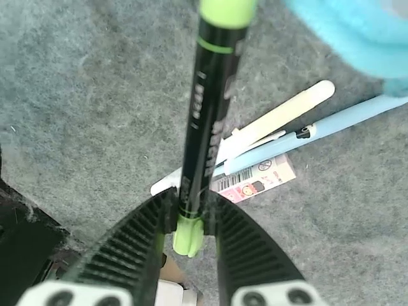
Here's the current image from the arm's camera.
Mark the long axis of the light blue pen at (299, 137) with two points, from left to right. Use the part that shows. (213, 174) and (405, 92)
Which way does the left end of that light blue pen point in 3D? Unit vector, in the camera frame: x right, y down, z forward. [-0.89, 0.40, 0.22]
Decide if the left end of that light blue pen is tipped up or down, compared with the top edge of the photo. Down
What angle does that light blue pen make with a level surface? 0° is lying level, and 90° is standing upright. 1 degree
